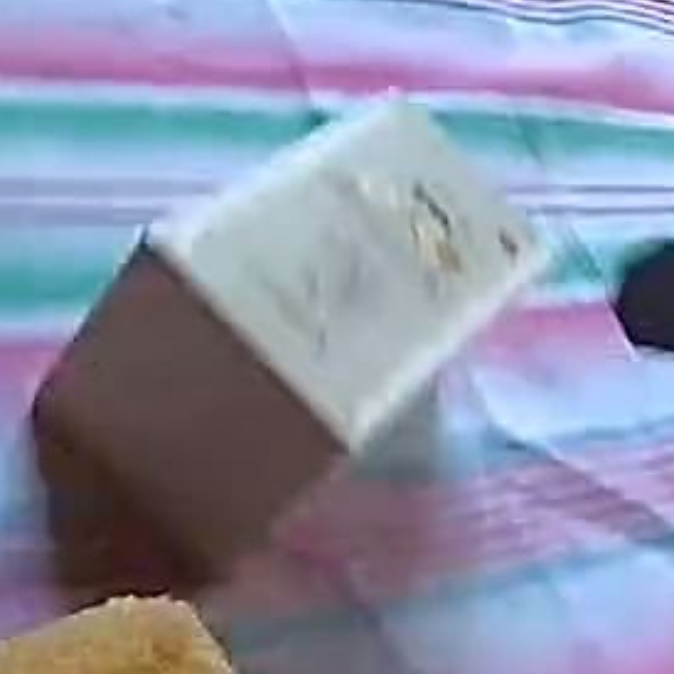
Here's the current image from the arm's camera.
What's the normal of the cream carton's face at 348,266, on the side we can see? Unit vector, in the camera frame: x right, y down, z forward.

(0.54, -0.55, -0.64)

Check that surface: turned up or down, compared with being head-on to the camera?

up

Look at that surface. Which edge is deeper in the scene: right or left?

right

